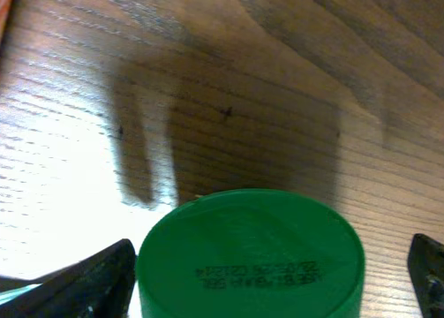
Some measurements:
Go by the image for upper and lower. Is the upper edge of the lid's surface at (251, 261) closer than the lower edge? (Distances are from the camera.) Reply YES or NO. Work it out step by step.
Normal (right, down, forward): [-0.05, -0.90, -0.42]
Result: NO
